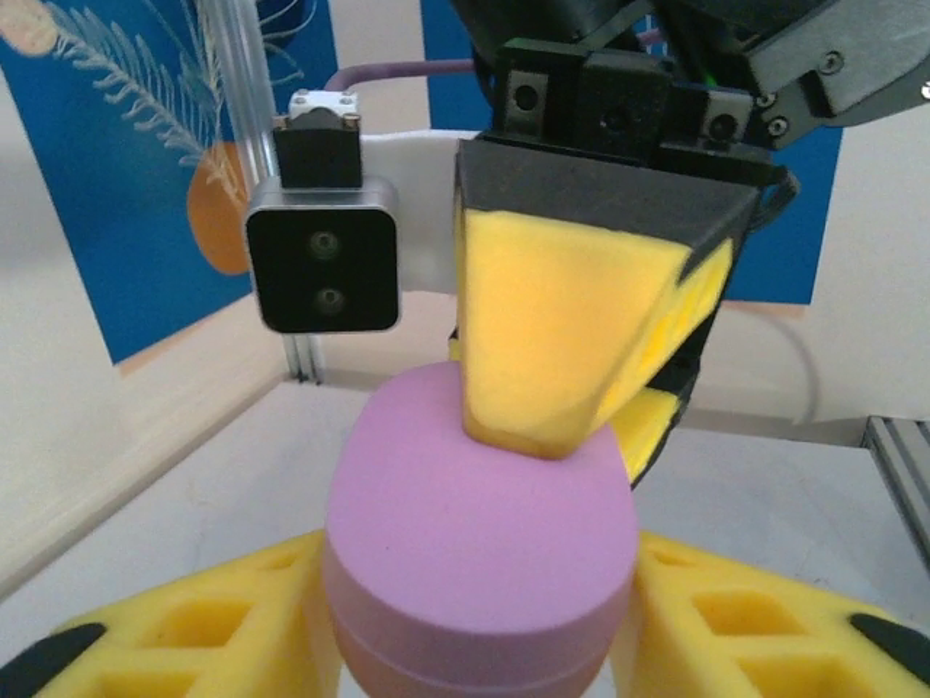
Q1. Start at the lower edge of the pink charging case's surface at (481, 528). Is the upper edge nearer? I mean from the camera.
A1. No.

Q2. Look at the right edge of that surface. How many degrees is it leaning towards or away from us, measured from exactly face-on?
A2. Away by 9°.

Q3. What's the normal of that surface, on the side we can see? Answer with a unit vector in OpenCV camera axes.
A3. (0.10, -0.89, -0.44)

